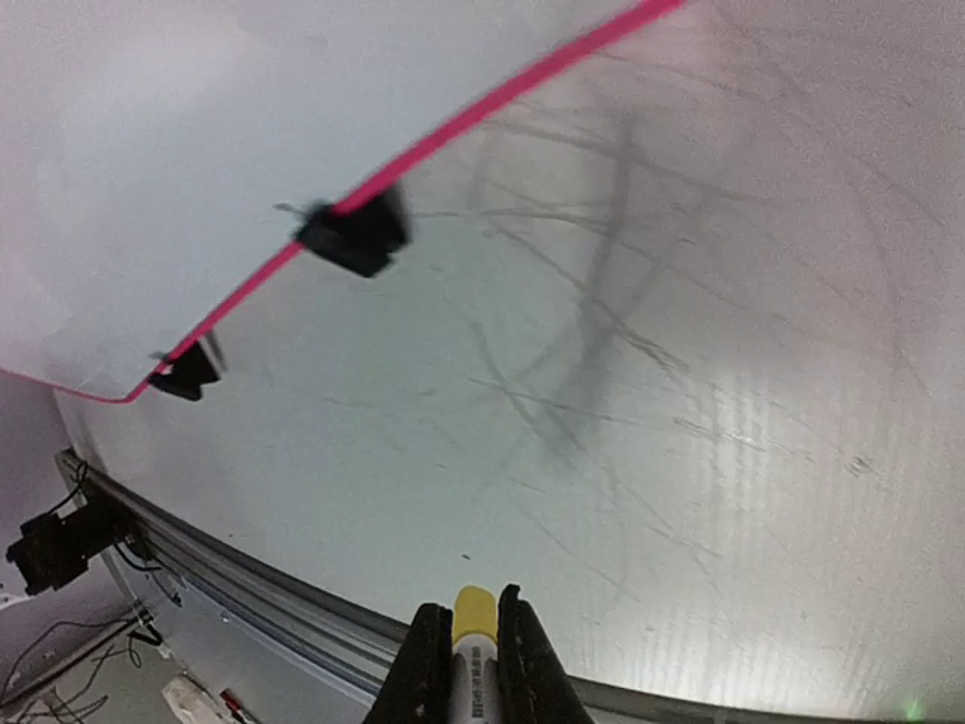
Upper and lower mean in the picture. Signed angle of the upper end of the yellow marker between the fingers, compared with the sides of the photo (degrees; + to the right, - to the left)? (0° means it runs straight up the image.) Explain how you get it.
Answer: Ends: upper (476, 587); lower (475, 723)
Result: 0
